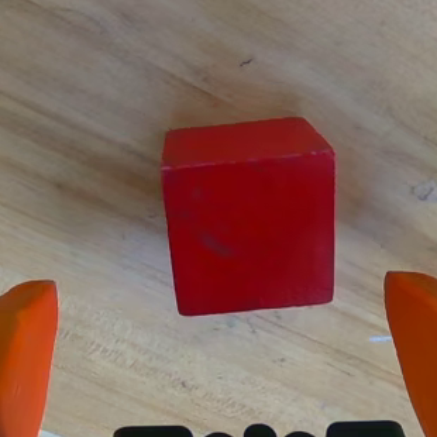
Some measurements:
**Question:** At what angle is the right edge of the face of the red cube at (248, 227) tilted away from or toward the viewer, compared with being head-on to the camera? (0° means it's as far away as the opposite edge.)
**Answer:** Away from the viewer by 6 degrees.

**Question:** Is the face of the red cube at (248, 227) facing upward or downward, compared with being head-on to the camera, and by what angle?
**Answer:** Downward by 21 degrees.

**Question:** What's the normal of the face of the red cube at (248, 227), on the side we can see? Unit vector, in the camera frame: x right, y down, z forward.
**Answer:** [0.05, 0.35, -0.94]

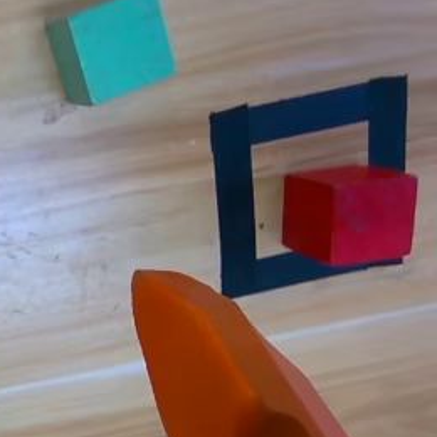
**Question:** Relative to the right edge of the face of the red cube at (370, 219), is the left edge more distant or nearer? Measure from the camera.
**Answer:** Nearer.

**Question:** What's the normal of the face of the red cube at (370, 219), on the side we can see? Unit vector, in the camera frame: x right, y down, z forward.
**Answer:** [0.39, 0.24, -0.89]

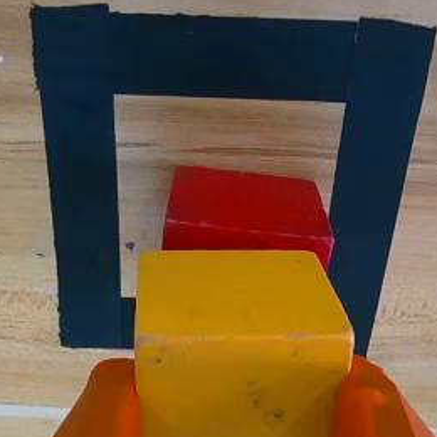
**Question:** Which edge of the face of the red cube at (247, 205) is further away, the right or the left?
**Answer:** The right edge.

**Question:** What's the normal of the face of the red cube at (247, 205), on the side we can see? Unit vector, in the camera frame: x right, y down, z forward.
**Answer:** [0.12, -0.92, -0.38]

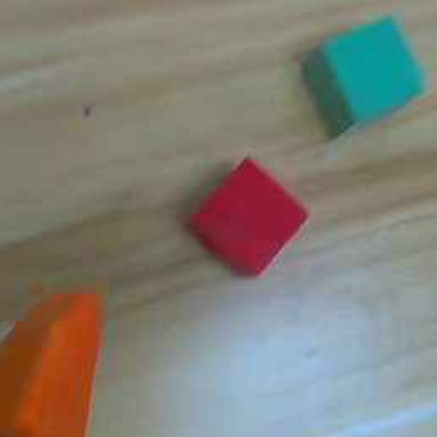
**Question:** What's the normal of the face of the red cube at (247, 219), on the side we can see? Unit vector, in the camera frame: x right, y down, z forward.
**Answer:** [0.09, -0.11, -0.99]

